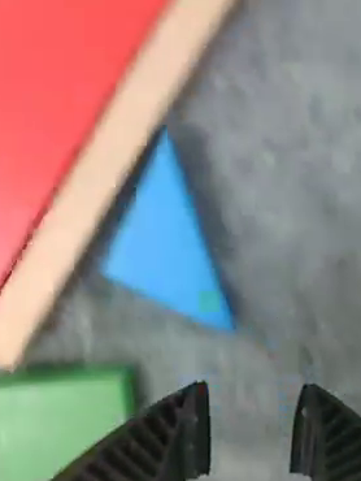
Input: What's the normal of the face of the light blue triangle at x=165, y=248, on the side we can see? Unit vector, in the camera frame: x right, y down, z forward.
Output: [-0.08, 0.17, -0.98]
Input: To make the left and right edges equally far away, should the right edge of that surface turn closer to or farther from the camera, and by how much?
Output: turn it farther from the camera by 6 degrees
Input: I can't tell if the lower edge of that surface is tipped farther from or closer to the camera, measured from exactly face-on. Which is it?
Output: farther from the camera
